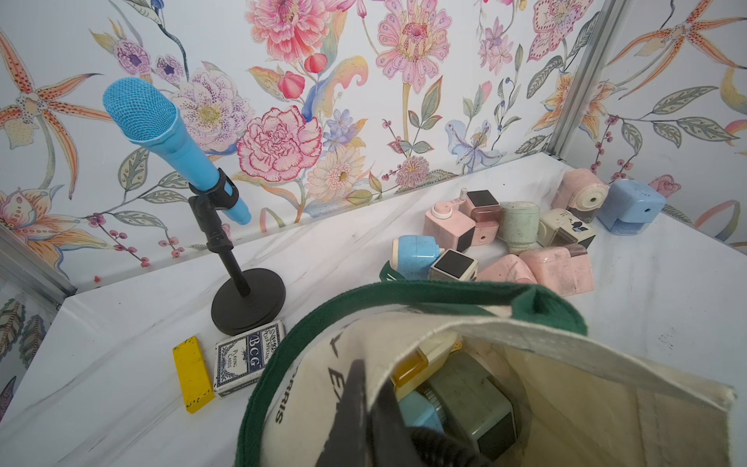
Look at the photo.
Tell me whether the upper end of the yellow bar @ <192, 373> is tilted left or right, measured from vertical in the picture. left
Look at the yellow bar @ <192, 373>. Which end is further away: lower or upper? the upper end
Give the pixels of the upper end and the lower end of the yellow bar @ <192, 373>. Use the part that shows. <184, 339> and <200, 409>
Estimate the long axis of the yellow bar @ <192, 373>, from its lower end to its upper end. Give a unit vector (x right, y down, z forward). x=-0.62, y=-0.52, z=0.59
